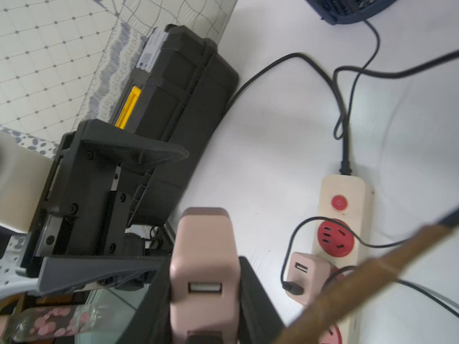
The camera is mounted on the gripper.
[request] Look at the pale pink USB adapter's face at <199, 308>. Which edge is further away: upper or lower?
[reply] The lower edge
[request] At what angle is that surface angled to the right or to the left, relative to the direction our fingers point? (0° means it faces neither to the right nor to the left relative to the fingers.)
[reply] 1° to the right
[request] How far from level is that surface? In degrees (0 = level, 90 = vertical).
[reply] 56°
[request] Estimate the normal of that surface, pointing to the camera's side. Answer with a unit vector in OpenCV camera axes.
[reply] [0.14, 0.12, -0.98]
